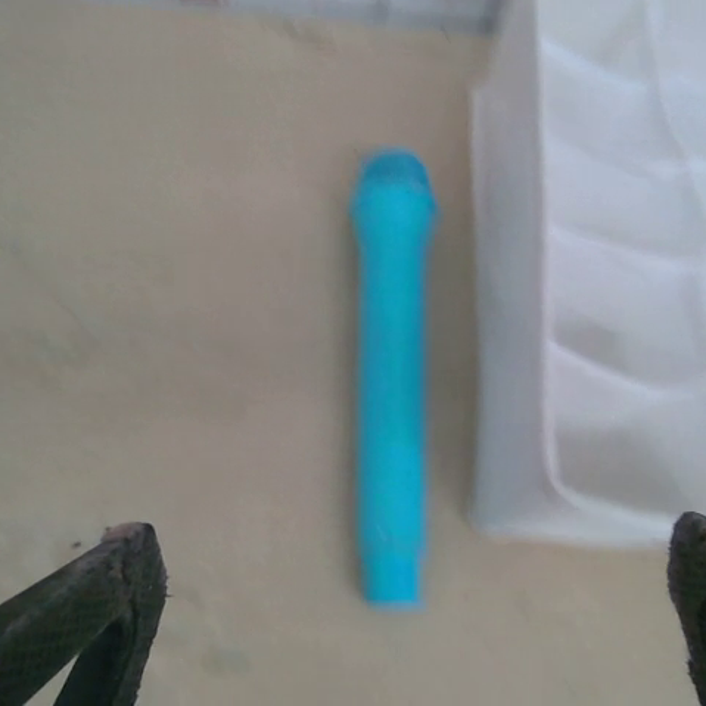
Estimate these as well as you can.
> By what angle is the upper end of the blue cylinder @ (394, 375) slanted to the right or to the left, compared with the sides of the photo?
0 deg.
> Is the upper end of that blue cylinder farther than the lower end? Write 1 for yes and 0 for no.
1
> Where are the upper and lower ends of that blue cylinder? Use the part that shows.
(395, 151) and (393, 608)
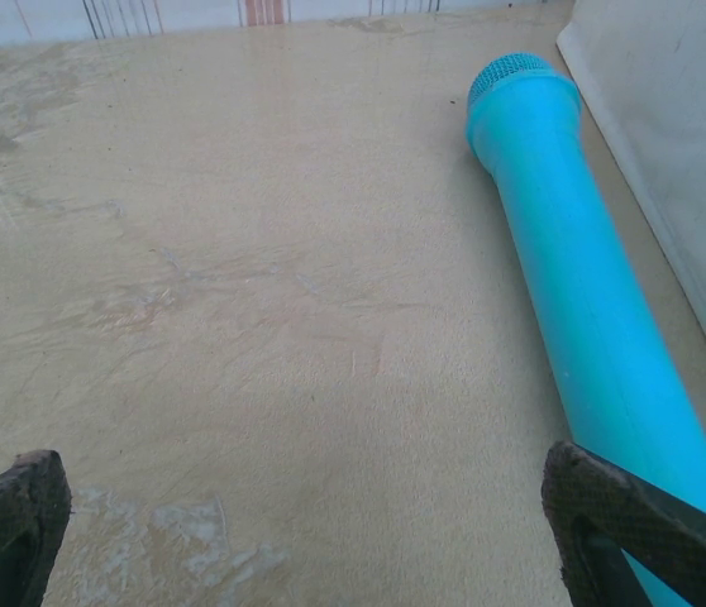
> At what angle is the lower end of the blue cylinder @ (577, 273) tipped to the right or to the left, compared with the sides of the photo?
To the right by 21 deg.
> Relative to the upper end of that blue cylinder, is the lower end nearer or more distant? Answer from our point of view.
Nearer.
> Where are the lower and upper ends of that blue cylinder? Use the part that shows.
(667, 513) and (496, 60)
